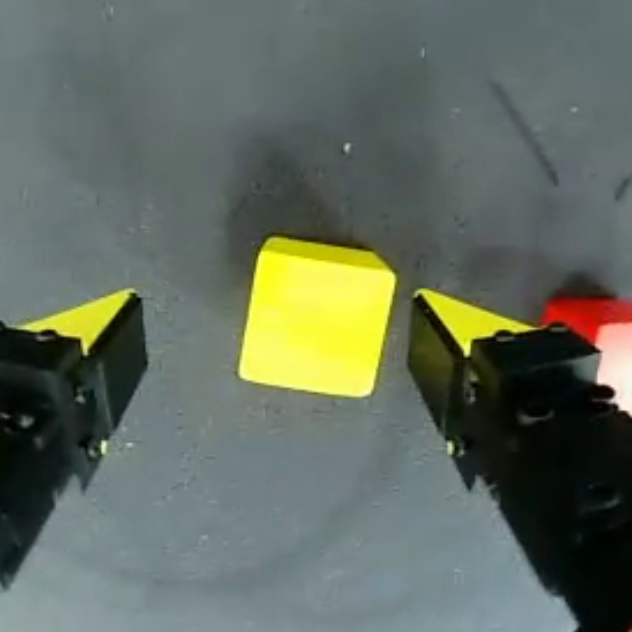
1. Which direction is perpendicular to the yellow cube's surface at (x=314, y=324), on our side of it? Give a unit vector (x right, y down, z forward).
[0.03, 0.28, -0.96]
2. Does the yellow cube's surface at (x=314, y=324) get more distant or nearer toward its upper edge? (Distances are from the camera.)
nearer
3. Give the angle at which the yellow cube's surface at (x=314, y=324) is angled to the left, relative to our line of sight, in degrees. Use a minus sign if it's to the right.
-2
